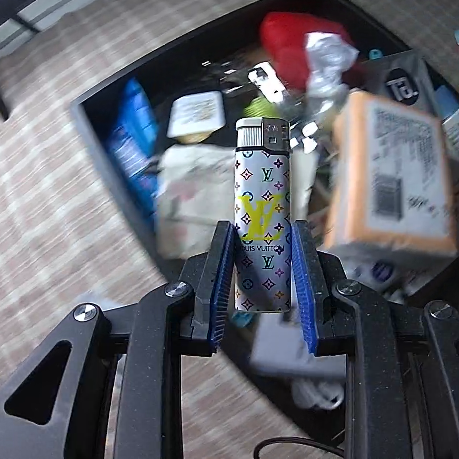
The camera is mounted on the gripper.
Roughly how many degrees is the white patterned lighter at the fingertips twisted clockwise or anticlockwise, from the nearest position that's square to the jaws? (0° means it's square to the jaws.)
clockwise by 1 degree
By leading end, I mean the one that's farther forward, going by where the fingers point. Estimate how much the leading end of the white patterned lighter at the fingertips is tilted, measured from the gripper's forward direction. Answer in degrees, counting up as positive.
65
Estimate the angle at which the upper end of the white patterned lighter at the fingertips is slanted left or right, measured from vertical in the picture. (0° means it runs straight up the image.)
right by 1 degree
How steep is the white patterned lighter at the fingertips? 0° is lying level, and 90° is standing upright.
16 degrees
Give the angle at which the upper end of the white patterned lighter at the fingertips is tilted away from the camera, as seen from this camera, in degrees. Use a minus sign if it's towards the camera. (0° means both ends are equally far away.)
-3
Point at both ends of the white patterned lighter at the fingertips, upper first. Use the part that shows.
x=264, y=117 and x=261, y=312
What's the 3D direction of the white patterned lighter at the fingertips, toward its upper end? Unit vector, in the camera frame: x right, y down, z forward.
(0.02, -1.00, -0.09)
